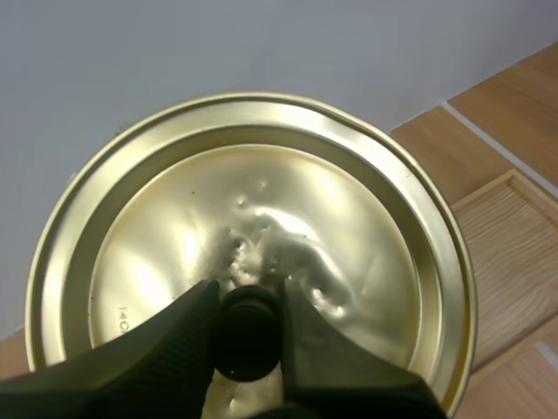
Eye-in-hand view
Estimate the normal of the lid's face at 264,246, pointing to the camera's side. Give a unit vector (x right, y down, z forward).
(0.00, -0.07, -1.00)
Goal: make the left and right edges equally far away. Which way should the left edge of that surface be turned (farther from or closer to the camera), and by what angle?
turn it closer to the camera by 3°
